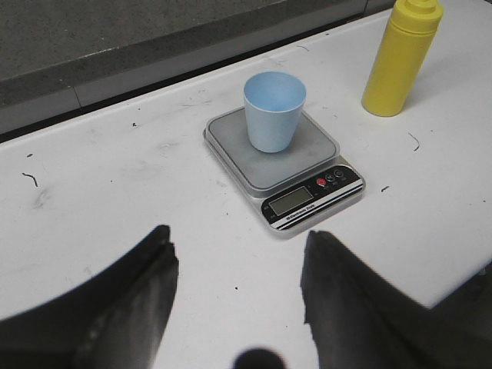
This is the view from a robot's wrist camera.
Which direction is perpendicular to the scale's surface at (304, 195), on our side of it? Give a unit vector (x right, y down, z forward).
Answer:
(0.09, -0.53, -0.84)
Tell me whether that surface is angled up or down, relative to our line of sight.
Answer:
up
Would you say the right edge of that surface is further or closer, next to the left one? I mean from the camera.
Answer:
further
